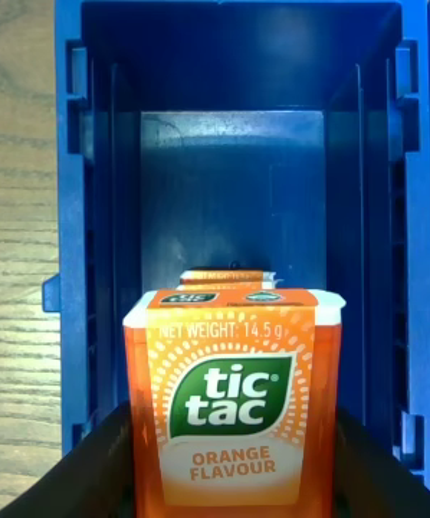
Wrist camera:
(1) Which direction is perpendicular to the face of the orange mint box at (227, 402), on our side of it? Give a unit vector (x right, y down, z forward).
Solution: x=-0.01, y=0.11, z=-0.99
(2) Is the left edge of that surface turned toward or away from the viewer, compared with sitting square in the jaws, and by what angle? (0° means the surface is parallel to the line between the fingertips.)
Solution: toward by 4 deg
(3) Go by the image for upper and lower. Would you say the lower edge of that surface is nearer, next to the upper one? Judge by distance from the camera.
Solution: no
